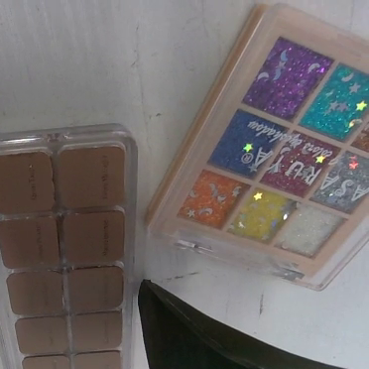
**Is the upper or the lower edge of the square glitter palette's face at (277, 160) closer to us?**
the upper edge

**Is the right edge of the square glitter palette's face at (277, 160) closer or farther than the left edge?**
farther

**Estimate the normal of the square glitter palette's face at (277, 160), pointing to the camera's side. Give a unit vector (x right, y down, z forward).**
(0.31, 0.42, -0.85)

